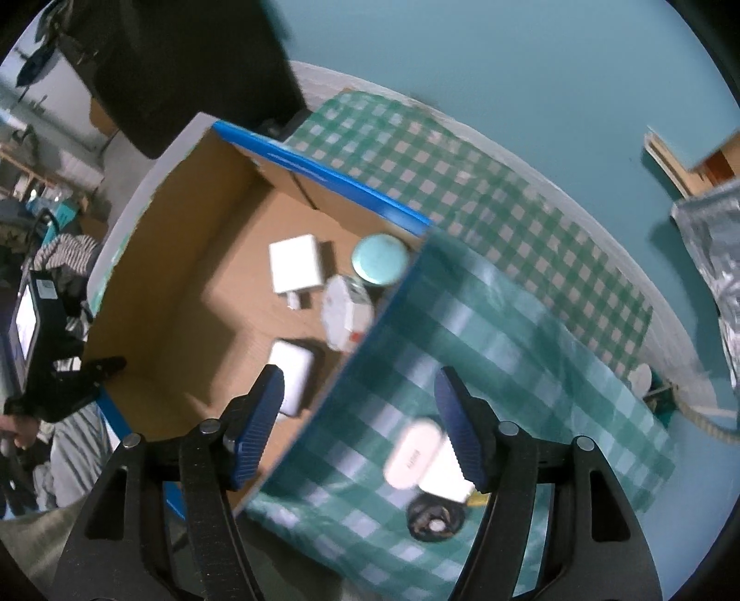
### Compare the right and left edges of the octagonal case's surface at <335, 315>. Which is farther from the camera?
the left edge

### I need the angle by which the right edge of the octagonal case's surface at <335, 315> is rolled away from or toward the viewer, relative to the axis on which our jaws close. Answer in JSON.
{"direction": "toward", "degrees": 63}

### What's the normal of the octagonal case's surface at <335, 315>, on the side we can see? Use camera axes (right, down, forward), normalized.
[-0.87, -0.09, -0.49]

